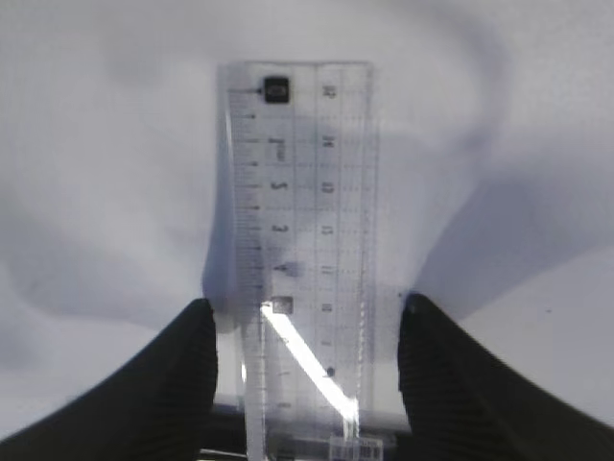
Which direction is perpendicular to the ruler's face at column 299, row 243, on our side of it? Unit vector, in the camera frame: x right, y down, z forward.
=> [-0.07, 0.51, -0.86]
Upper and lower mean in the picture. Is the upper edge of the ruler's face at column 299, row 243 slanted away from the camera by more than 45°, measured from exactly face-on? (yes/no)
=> No.
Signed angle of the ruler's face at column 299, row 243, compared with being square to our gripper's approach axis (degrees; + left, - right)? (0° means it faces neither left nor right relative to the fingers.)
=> 6
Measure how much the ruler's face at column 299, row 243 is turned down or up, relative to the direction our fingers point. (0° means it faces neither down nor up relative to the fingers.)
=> 4° down.
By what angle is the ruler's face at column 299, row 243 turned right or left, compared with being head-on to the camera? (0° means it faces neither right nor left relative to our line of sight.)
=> 6° left.
